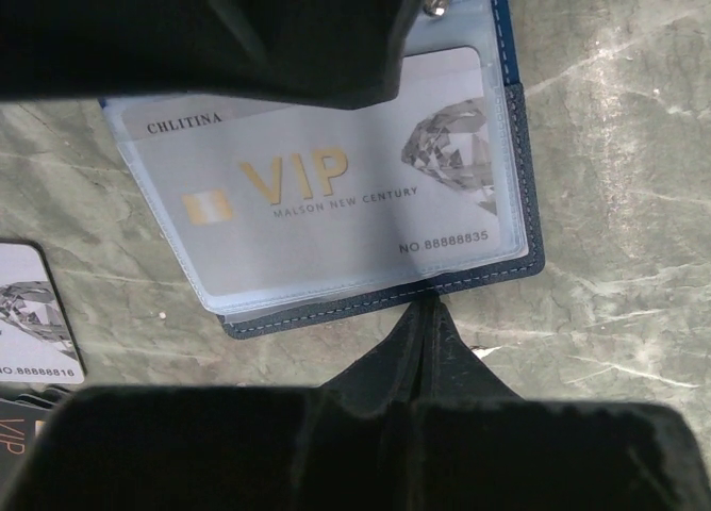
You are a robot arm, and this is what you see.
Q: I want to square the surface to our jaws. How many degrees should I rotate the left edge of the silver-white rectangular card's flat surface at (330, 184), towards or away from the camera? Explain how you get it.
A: Normal (right, down, forward): (-0.13, 0.47, -0.88)
Line between the fingertips: (0.98, 0.01, -0.20)
Result: turn it 3° away from the camera
